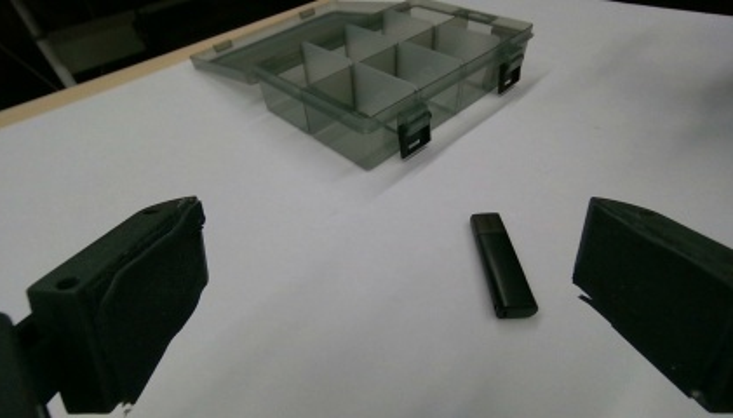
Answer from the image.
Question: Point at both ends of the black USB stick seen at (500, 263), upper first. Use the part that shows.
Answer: (482, 211) and (519, 318)

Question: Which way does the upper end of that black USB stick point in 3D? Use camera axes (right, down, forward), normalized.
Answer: x=-0.02, y=-0.70, z=0.72

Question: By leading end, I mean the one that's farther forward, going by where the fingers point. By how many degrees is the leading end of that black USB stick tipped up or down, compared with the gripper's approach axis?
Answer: up by 27°

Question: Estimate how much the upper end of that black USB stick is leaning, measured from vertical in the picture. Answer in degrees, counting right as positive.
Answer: -19

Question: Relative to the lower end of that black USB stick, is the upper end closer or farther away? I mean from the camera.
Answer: farther away

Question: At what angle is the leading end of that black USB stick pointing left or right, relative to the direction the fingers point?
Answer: left by 1°

